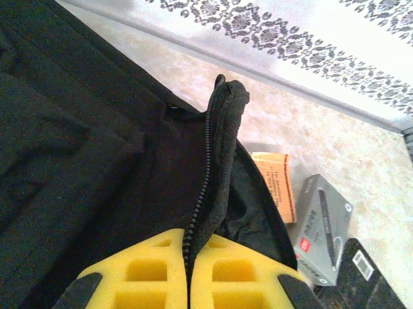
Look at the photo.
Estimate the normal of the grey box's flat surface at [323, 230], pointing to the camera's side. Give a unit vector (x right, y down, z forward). x=0.48, y=-0.35, z=-0.80
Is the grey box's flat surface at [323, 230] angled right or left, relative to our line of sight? Right
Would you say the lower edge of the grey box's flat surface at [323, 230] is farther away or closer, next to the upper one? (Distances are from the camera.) Closer
